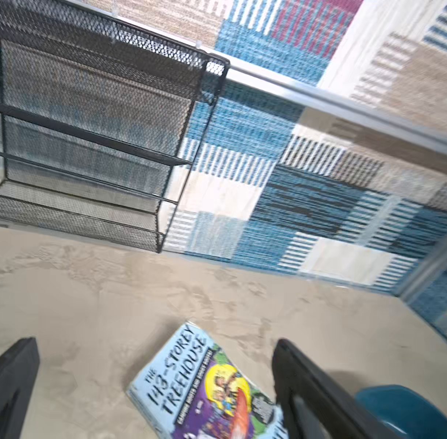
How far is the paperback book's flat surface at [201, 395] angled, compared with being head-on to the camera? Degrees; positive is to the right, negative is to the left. 19
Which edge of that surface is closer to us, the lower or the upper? Lower.
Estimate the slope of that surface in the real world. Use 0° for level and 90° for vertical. 9°.
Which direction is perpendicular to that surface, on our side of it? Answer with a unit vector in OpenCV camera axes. [0.34, -0.77, -0.53]
